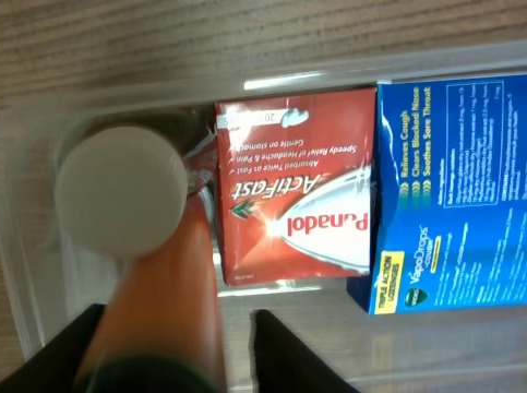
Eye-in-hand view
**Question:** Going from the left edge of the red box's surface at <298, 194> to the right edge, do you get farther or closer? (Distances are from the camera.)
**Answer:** farther

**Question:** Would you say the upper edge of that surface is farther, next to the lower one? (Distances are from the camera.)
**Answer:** no

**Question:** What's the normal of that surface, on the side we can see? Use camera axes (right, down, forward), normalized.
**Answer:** x=0.24, y=0.24, z=-0.94

